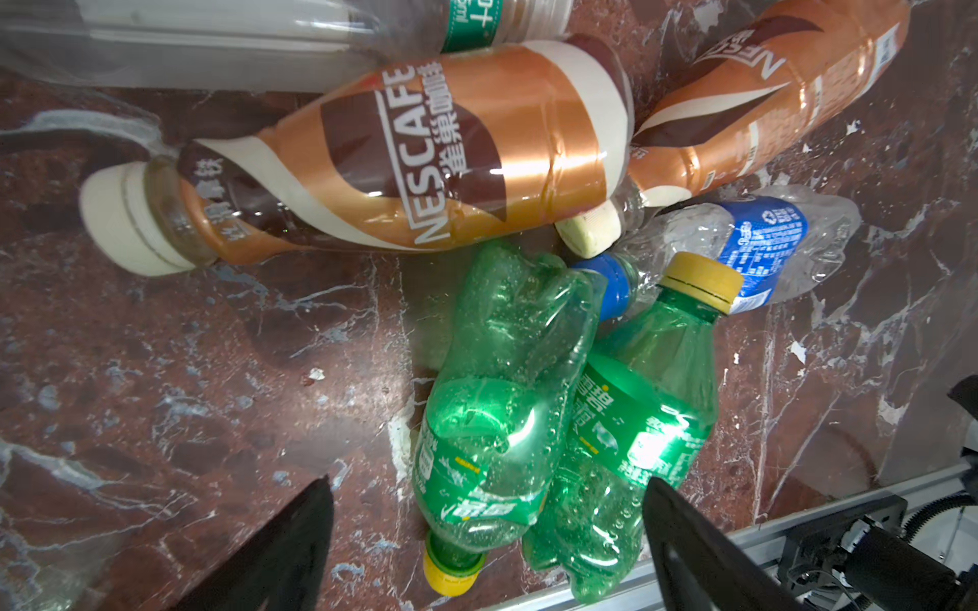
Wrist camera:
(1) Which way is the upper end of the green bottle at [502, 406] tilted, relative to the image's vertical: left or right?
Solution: Right
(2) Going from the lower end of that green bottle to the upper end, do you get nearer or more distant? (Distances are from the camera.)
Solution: Nearer
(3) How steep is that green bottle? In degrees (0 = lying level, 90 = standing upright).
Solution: 6 degrees
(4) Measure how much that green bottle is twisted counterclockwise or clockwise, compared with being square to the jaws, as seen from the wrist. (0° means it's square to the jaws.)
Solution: Clockwise by 15 degrees
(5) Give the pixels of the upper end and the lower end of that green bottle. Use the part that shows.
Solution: [545, 252] and [449, 597]
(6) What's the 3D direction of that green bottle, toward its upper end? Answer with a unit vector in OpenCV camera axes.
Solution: x=0.25, y=-0.94, z=-0.23
